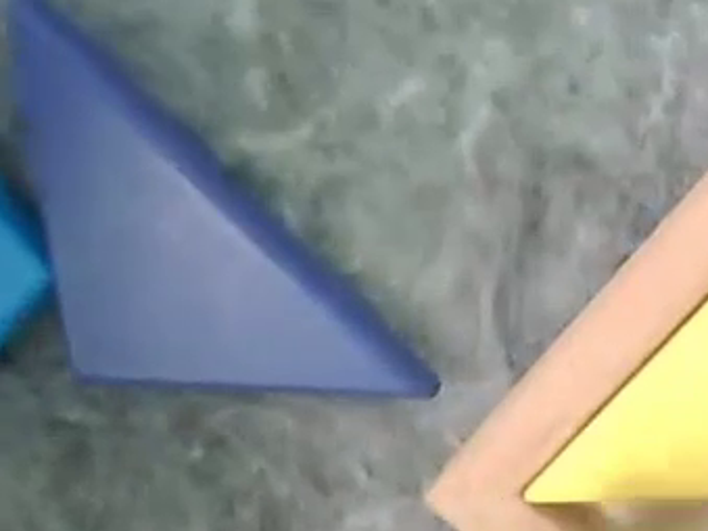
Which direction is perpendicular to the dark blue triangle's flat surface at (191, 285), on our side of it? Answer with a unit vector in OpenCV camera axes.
(-0.29, 0.09, -0.95)
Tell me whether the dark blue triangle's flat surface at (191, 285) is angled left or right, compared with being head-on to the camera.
Left.
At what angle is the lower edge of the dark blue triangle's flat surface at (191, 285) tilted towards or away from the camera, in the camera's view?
Away by 8 degrees.
